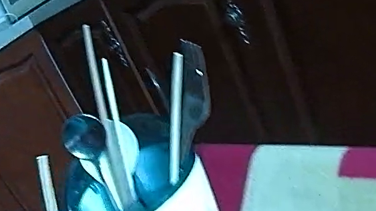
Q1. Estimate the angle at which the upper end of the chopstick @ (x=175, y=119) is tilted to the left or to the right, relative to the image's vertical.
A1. Right by 2 degrees

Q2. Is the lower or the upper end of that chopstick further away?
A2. Lower

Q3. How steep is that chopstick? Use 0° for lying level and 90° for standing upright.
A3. 63 degrees

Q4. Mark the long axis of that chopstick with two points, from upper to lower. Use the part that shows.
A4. (x=178, y=51) and (x=174, y=186)

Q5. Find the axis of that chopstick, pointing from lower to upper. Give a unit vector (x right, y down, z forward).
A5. (0.04, -0.91, -0.40)

